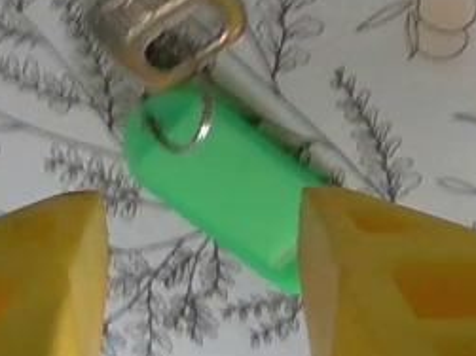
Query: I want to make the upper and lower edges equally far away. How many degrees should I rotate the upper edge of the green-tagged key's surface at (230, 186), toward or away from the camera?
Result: Turn it away from the camera by 34 degrees
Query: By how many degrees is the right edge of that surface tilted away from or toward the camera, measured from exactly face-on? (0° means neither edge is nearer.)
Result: Toward by 7 degrees
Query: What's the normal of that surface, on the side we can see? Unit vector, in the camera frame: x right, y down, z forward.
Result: (-0.10, 0.55, -0.83)
